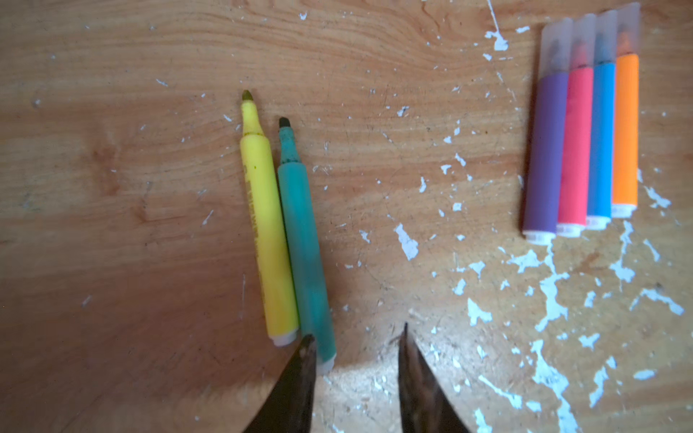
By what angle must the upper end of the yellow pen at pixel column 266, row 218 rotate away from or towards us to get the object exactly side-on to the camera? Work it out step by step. Ends: upper column 248, row 90; lower column 285, row 345
Axis, lower to upper (right, down, forward): [-0.18, -0.98, 0.06]
Result: Turn it towards us by 7 degrees.
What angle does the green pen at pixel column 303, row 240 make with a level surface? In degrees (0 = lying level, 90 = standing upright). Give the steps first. Ends: upper column 283, row 117; lower column 325, row 373
Axis, lower to upper (right, down, forward): [-0.19, -0.98, 0.06]
Up: [0.09, -0.08, -0.99]
Result: 0 degrees.
